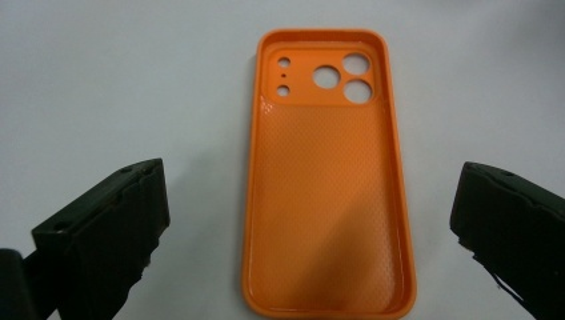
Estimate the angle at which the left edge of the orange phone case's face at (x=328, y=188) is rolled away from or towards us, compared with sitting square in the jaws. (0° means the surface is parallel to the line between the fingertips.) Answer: away from us by 1°
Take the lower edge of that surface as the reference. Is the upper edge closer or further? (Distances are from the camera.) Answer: further
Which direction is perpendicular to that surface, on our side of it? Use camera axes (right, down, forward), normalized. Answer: (-0.03, -0.37, -0.93)
